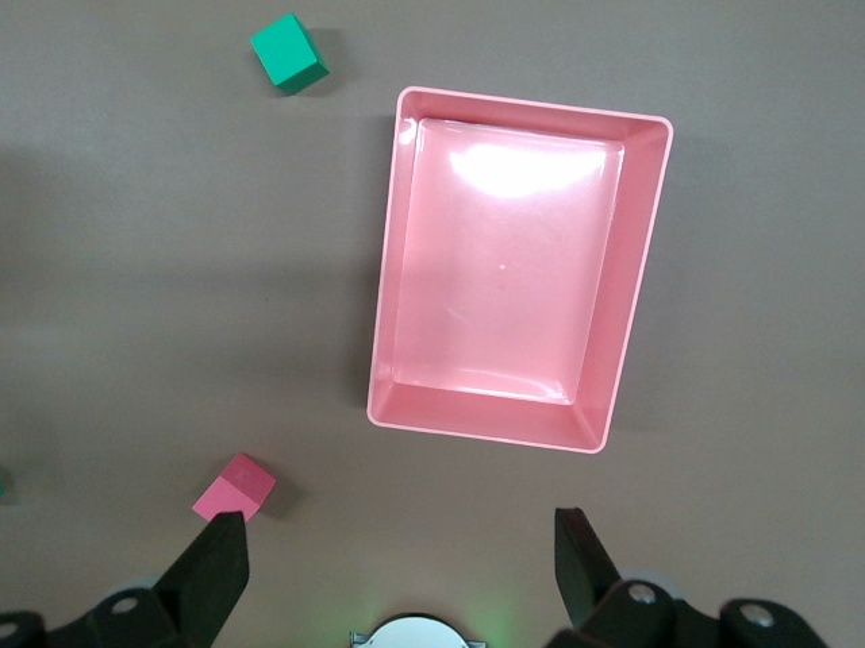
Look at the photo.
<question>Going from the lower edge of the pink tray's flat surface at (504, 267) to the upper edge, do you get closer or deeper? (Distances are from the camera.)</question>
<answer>closer</answer>
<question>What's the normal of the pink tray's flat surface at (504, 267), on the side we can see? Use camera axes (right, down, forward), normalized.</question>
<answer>x=-0.07, y=0.25, z=-0.97</answer>
